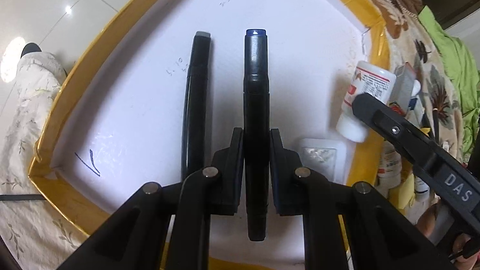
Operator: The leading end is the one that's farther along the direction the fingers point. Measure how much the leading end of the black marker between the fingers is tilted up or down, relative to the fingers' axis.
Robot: 72 degrees up
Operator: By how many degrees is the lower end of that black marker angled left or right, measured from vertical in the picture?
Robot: 0 degrees
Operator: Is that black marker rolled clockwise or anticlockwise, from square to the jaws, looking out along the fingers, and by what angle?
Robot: 1 degree anticlockwise
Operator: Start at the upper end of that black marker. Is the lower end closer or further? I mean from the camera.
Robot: Further
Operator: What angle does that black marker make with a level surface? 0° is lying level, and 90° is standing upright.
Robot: 13 degrees
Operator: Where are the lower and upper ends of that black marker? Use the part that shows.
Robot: column 257, row 240 and column 255, row 29
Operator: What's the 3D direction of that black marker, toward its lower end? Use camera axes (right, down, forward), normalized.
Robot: x=0.01, y=0.98, z=0.21
